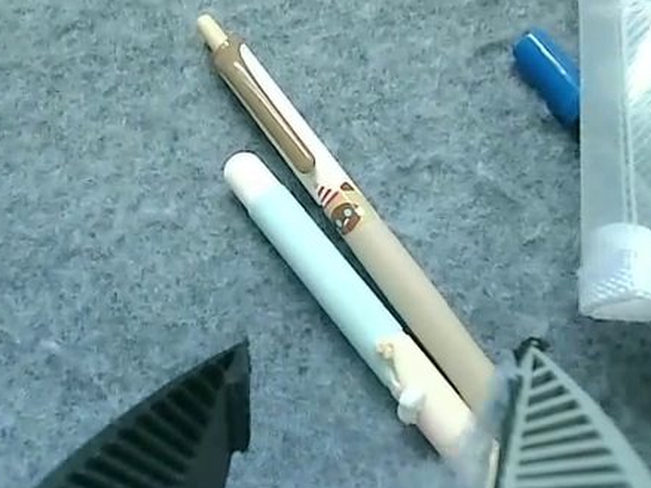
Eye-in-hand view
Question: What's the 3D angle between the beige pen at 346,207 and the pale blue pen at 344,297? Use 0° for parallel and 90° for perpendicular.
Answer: 5°

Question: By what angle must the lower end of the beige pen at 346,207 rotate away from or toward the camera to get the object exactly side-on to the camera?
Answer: Turn it away from the camera by 15°

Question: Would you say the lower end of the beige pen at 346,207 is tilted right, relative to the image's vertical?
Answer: Yes

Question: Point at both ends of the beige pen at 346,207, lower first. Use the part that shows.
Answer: 492,401 and 202,15

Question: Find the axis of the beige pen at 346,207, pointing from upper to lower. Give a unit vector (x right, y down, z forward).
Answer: (0.58, 0.79, -0.21)

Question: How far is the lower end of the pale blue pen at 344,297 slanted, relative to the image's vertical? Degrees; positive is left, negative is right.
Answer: -39

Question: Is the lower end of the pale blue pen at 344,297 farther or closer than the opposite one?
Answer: Closer

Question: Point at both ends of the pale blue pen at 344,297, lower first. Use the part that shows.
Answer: 466,447 and 230,158

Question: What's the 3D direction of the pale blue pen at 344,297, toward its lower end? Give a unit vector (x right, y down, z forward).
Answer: (0.61, 0.74, -0.28)

